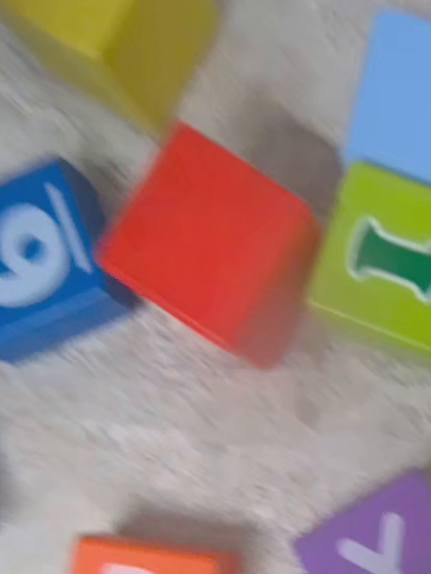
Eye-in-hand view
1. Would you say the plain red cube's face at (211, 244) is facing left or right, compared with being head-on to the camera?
Left.
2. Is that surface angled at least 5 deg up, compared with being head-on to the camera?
Yes.
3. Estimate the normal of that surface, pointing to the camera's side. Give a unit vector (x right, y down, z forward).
(-0.30, -0.26, -0.92)
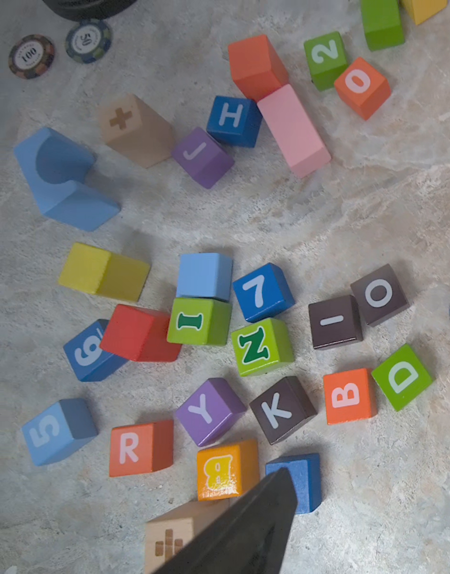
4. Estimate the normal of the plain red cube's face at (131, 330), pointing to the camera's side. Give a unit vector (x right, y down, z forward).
(-0.60, -0.19, -0.77)
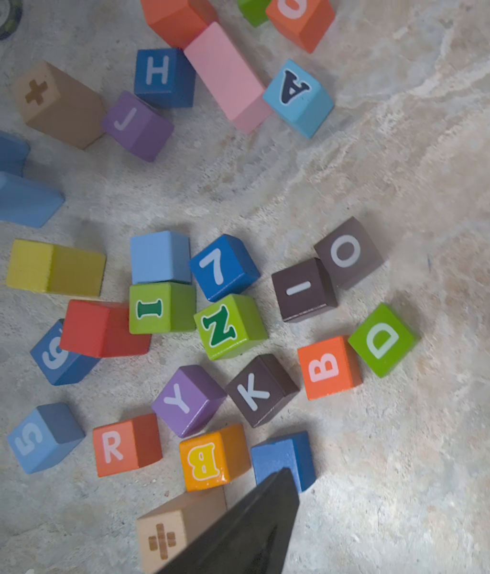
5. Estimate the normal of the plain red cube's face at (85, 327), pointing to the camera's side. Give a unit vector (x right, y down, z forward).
(-0.62, -0.07, -0.78)
